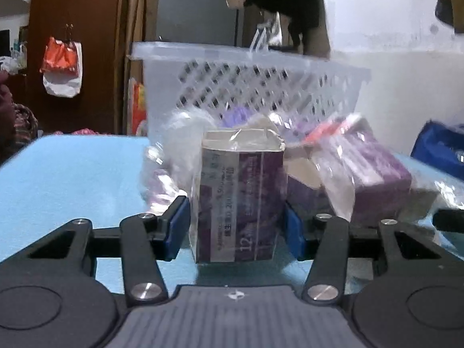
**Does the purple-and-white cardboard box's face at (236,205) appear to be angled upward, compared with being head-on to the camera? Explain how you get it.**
Normal (right, down, forward): (0.13, 0.16, -0.98)
Result: No

